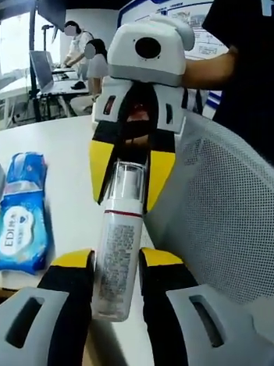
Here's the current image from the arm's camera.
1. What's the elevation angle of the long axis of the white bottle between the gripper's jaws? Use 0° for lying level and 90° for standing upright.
28 degrees
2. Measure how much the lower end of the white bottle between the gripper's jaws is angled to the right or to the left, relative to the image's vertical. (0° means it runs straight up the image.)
left by 8 degrees
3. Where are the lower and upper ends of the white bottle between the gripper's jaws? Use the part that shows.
x=108, y=320 and x=129, y=162
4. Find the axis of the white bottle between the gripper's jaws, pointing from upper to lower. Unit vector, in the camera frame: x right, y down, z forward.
x=-0.09, y=0.95, z=-0.30
